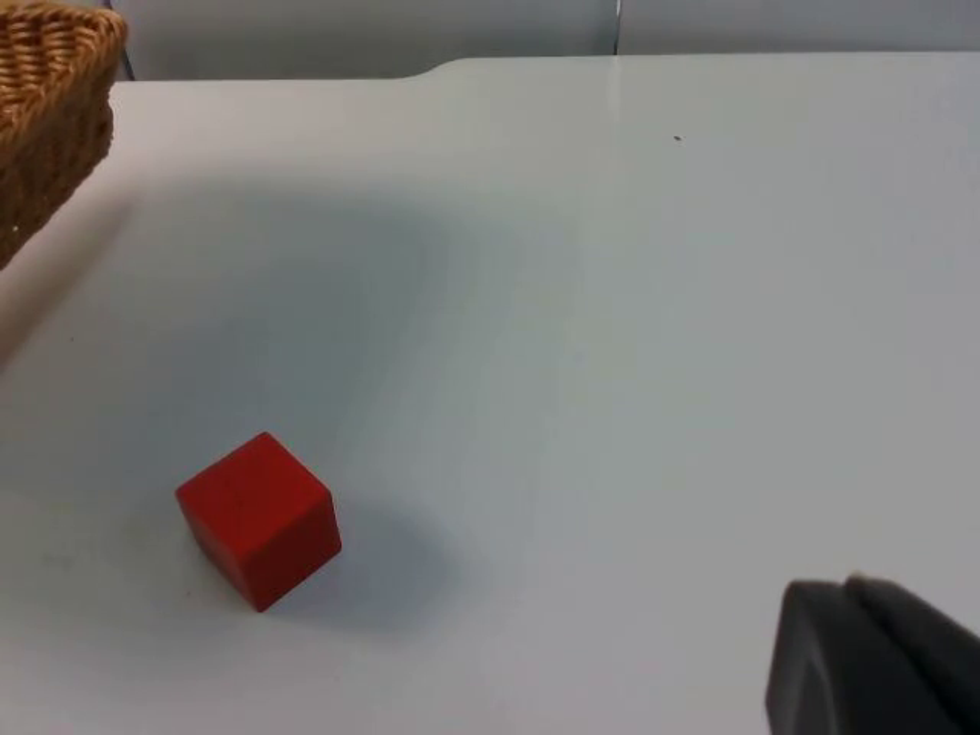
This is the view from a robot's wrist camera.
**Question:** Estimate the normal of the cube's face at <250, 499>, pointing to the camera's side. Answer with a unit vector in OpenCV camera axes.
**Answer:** x=-0.02, y=-0.68, z=-0.74

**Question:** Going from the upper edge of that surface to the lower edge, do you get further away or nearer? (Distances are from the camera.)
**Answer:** Nearer

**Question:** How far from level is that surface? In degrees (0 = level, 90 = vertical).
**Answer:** 1 degree

